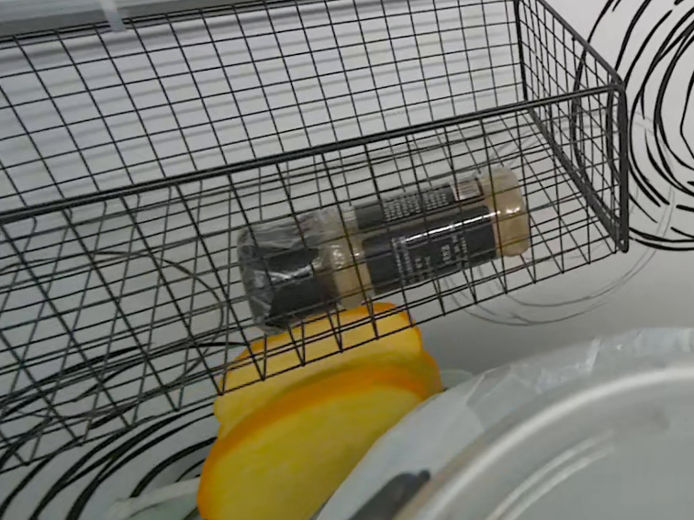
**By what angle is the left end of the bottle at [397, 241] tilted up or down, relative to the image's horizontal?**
15 degrees down

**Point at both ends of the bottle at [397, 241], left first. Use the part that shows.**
[242, 284] and [525, 206]

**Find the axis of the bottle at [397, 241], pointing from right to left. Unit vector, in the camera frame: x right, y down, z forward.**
x=-0.97, y=0.25, z=0.04

